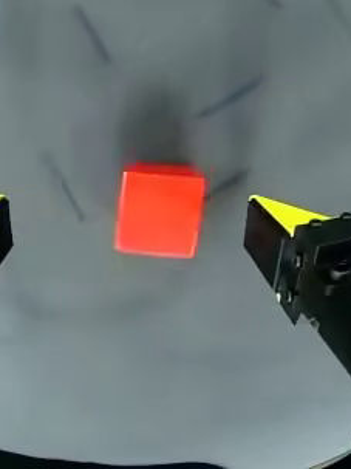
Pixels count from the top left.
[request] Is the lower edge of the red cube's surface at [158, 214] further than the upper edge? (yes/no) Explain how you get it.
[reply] Normal (right, down, forward): x=0.05, y=0.35, z=-0.94
Result: Yes.
